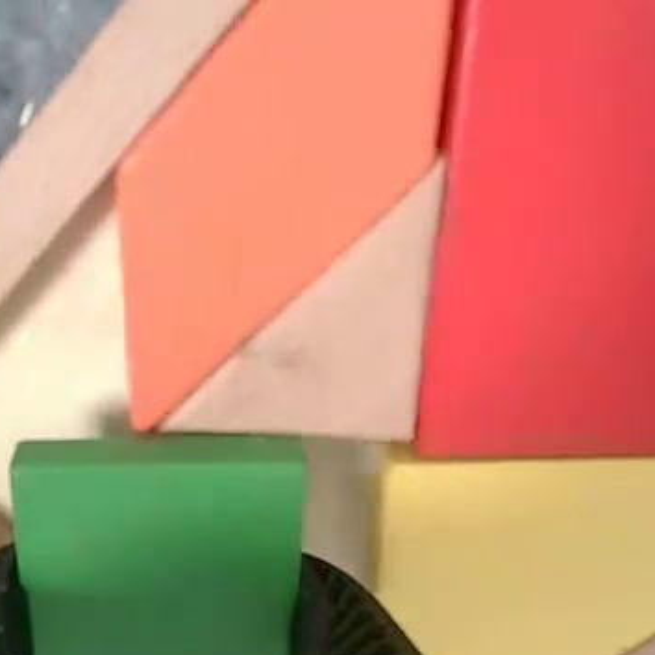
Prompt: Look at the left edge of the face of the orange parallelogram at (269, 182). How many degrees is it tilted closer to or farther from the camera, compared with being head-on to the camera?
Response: 3 deg closer

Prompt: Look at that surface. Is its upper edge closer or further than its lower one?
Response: closer

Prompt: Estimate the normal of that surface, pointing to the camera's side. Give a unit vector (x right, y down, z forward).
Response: [0.11, 0.36, -0.93]

